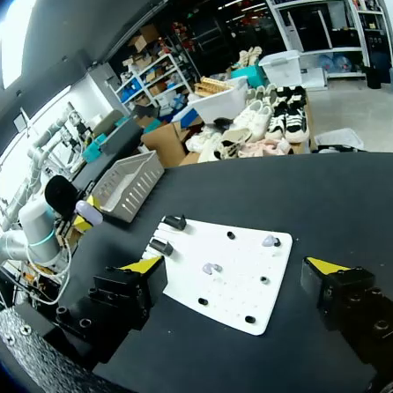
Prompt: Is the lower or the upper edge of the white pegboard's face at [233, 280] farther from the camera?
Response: Upper.

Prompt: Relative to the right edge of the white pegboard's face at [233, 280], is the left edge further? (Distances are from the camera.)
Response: Yes.

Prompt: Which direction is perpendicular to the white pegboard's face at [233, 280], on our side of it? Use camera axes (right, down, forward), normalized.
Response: (-0.52, -0.62, -0.59)

